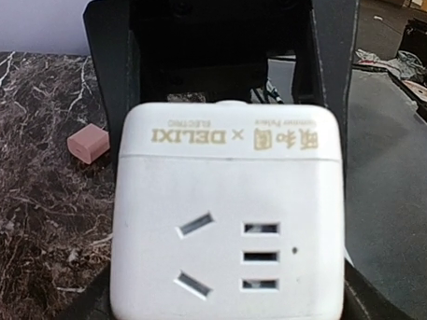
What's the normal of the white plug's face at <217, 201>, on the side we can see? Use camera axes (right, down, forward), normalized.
[-0.06, -0.21, -0.98]
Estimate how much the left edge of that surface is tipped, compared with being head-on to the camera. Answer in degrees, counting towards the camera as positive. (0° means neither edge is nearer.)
-3
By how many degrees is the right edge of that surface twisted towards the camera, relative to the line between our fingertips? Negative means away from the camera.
1
